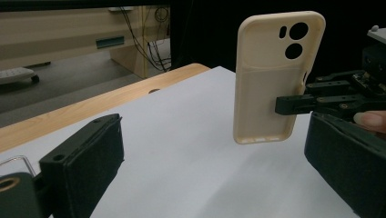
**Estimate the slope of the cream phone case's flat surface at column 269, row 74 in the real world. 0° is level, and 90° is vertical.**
89 deg

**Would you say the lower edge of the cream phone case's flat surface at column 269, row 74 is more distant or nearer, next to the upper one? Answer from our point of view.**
More distant

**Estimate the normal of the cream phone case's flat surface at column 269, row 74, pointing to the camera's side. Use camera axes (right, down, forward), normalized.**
[0.04, 0.58, -0.81]

